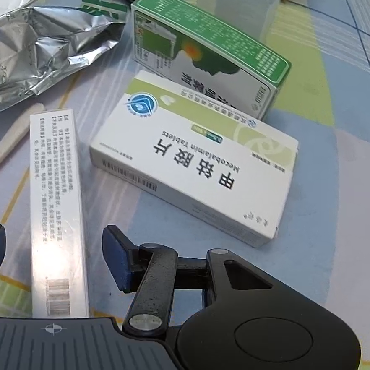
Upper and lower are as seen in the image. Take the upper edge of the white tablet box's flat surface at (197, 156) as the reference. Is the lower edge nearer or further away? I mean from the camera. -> Nearer
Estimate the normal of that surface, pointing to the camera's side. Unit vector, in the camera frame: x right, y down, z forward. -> x=0.17, y=-0.38, z=-0.91
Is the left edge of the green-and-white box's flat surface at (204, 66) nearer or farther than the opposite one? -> Farther
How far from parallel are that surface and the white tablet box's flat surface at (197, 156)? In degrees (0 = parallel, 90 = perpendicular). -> 88°
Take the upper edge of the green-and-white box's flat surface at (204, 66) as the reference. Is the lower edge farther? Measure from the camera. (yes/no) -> Yes
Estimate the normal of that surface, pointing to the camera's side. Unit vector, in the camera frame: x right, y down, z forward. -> x=-0.61, y=0.67, z=-0.43
